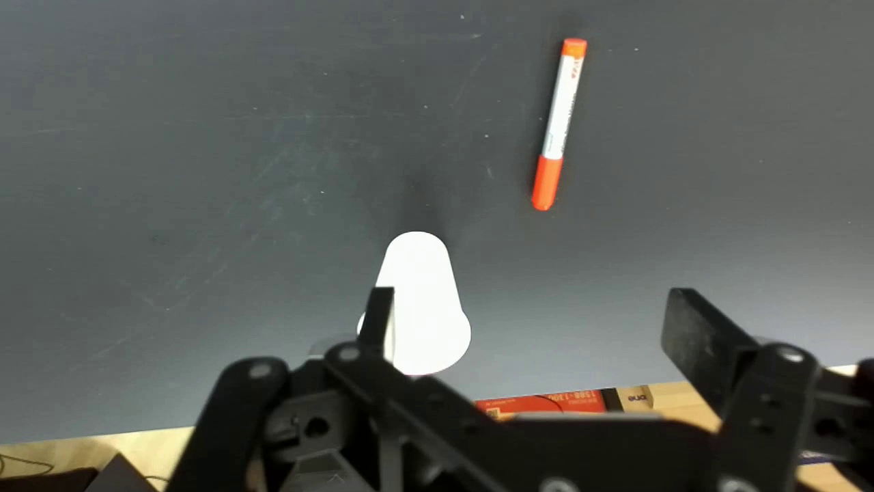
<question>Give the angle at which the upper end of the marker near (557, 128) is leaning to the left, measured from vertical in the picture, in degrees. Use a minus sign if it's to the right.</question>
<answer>-12</answer>
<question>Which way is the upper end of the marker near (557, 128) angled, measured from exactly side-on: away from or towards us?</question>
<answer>towards</answer>
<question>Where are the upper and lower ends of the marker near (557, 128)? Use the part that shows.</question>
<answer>(576, 38) and (540, 209)</answer>
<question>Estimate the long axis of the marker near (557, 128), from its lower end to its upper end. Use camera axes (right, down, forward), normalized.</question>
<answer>x=0.06, y=-0.82, z=-0.57</answer>
